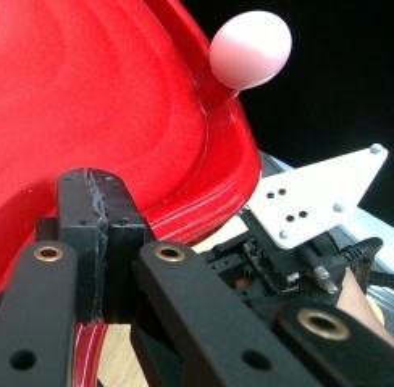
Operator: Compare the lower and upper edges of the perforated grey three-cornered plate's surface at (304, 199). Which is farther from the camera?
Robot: upper
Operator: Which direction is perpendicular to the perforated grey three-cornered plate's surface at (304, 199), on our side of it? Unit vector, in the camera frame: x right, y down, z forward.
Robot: x=-0.12, y=-0.56, z=-0.82
